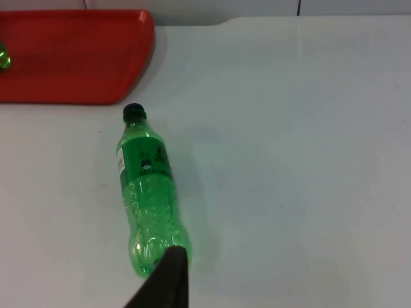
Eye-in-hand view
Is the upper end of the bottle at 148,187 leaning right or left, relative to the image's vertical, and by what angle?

Left by 8°

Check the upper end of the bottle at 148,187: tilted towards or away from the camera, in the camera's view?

Away from the camera

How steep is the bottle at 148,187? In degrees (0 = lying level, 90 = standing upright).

4°

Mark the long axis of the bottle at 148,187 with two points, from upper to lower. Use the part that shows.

136,103 and 161,273

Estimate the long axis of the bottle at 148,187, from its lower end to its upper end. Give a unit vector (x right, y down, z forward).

(-0.21, -0.68, 0.71)

